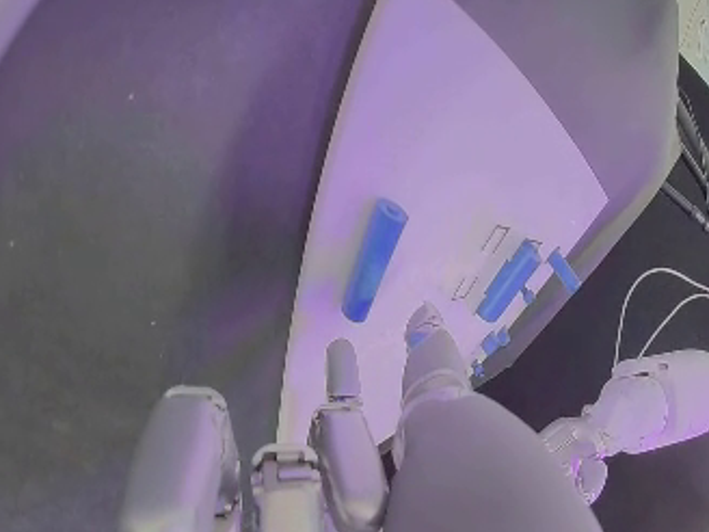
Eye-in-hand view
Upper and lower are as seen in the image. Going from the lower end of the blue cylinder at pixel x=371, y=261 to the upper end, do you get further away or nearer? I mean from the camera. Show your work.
Ends: upper x=394, y=203; lower x=350, y=319
Axis, lower to upper (right, down, forward): (0.32, -0.78, -0.54)
Result: Nearer.
